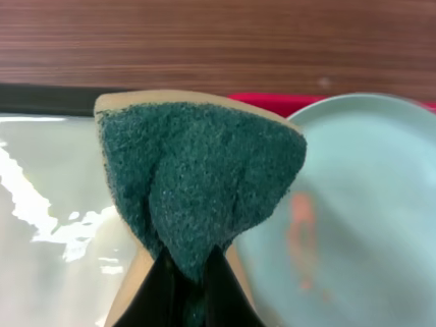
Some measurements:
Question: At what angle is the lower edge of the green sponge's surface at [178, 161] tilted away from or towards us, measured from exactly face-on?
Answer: away from us by 8°

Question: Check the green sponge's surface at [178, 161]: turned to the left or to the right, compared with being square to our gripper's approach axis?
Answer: to the right

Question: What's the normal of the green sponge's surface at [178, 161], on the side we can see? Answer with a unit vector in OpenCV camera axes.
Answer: (0.21, 0.14, -0.97)

